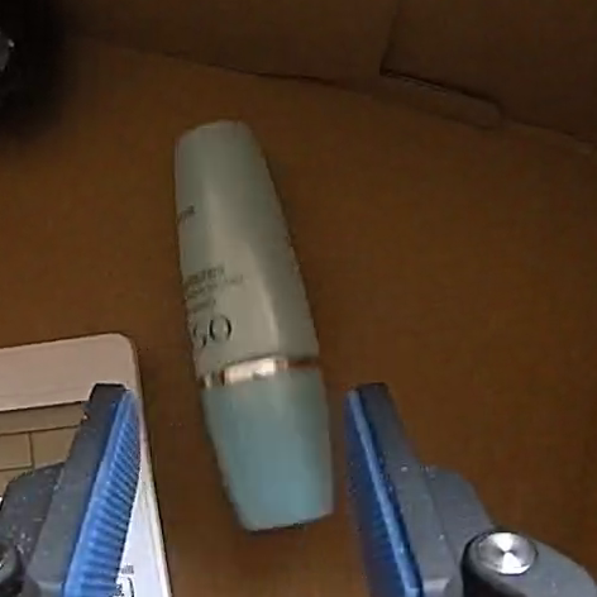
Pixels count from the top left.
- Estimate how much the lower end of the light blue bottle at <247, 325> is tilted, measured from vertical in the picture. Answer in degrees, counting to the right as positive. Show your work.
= Ends: lower <285, 526>; upper <210, 123>
Result: 11
